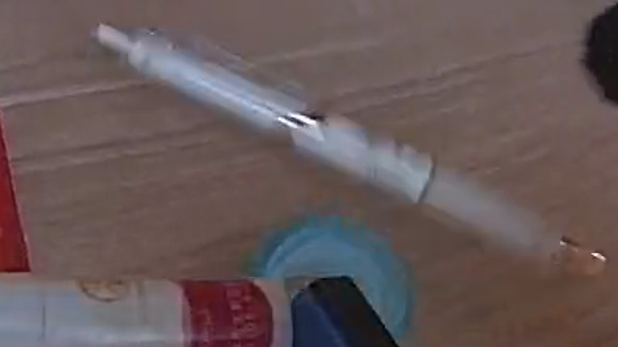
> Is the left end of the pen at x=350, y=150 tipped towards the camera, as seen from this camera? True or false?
true
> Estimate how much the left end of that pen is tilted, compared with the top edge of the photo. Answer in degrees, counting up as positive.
25
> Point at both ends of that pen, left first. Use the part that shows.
x=95, y=31 and x=601, y=271
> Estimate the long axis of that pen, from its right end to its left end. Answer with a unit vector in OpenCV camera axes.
[-0.89, -0.41, -0.21]
